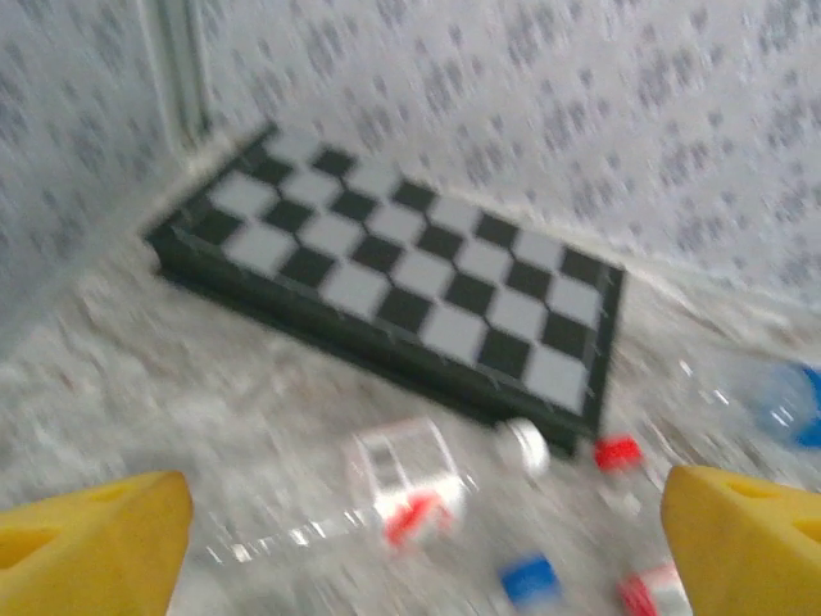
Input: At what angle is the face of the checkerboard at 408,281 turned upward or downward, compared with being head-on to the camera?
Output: 40° upward
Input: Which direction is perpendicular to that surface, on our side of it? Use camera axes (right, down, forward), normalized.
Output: x=0.18, y=-0.59, z=-0.79
